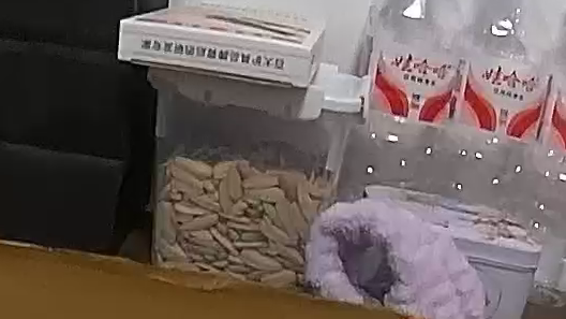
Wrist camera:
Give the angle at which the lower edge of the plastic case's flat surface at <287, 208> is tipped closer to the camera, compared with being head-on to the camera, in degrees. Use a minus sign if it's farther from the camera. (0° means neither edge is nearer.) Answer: -16
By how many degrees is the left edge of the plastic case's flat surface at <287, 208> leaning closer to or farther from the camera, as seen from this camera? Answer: farther from the camera by 7°
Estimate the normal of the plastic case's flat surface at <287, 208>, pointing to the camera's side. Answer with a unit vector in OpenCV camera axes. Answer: x=-0.12, y=0.22, z=-0.97
